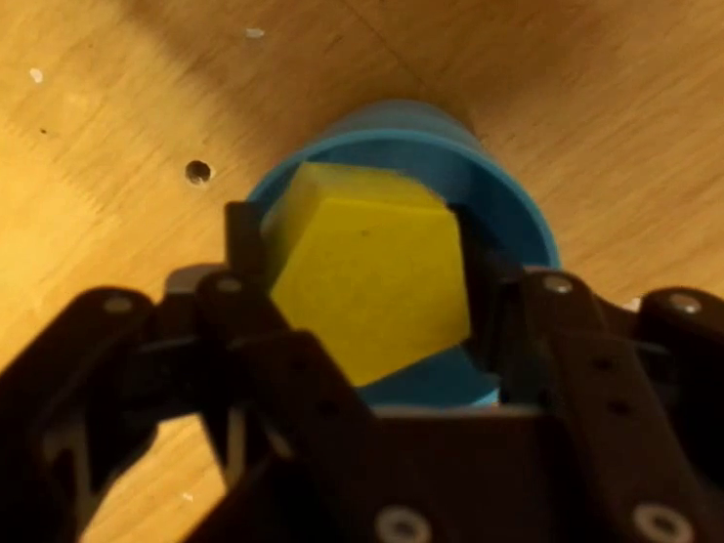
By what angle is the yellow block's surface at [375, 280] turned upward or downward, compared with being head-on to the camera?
Down by 19°.

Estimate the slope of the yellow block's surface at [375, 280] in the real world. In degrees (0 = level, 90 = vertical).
22°.

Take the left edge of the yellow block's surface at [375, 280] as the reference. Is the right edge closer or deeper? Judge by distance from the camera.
Deeper.

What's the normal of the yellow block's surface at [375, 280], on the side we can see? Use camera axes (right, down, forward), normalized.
x=0.27, y=0.30, z=-0.92

